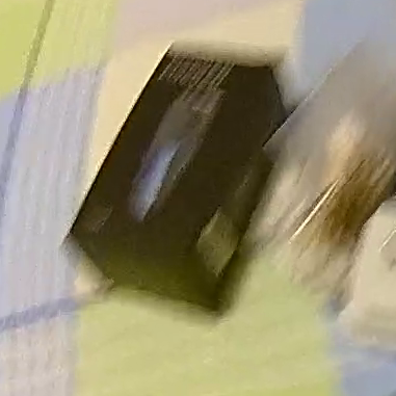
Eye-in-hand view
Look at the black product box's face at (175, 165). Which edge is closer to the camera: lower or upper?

The lower edge

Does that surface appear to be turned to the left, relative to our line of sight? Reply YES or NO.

YES

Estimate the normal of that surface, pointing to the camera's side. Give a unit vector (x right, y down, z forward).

x=-0.37, y=-0.54, z=-0.76

